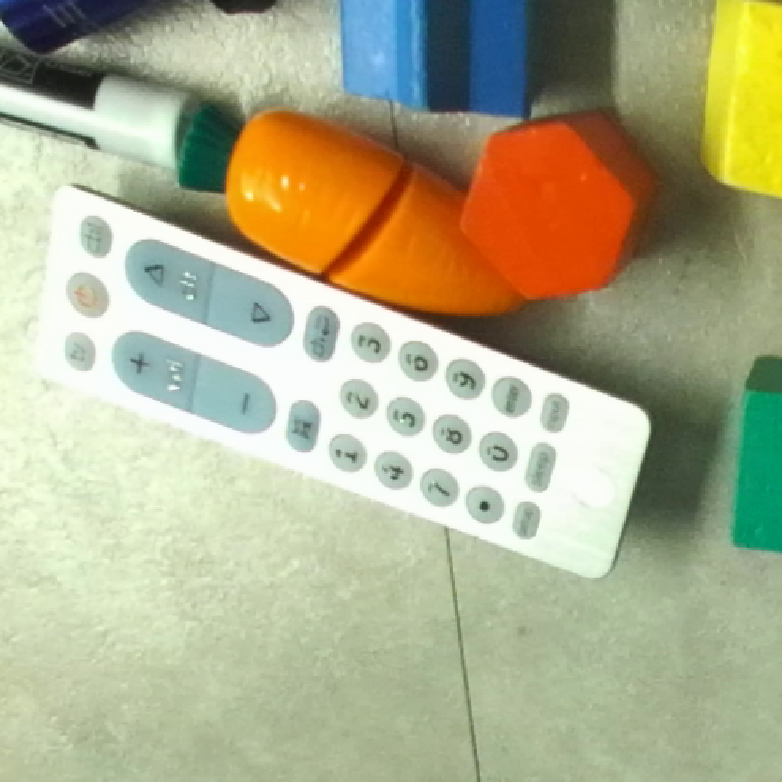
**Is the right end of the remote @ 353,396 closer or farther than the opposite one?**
Closer

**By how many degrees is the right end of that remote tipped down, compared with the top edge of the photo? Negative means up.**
21

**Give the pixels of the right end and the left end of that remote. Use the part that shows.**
633,505 and 31,272

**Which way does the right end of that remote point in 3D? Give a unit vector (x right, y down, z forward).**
(0.92, 0.33, -0.23)

